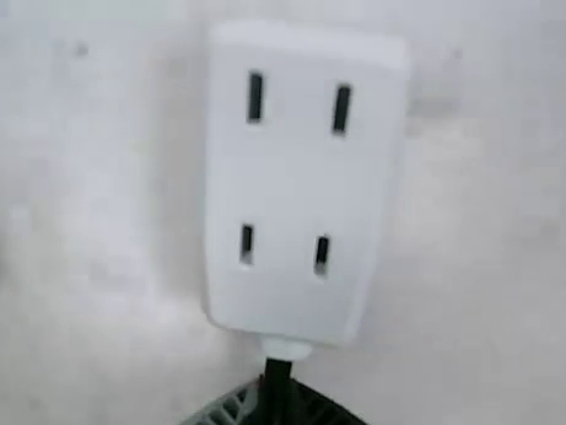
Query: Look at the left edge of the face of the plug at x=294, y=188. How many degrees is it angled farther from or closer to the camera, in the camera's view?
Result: Farther by 6 deg
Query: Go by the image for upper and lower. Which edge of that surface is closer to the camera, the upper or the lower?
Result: Upper
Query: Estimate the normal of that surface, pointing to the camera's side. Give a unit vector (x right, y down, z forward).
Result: x=-0.12, y=0.38, z=-0.92
